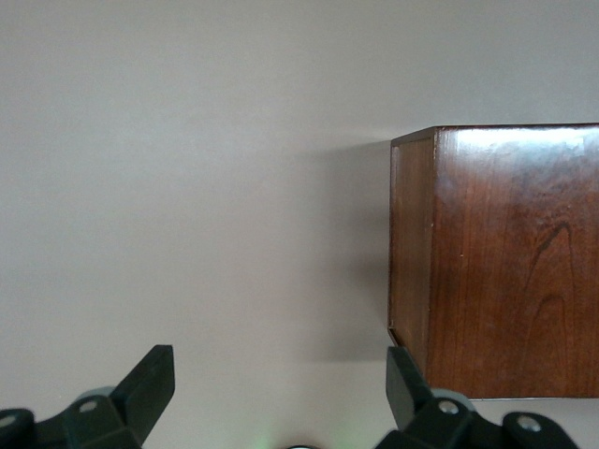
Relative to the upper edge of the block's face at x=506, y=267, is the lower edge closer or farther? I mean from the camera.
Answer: Farther.
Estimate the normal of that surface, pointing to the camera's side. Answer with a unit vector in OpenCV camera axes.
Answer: [-0.01, 0.14, -0.99]
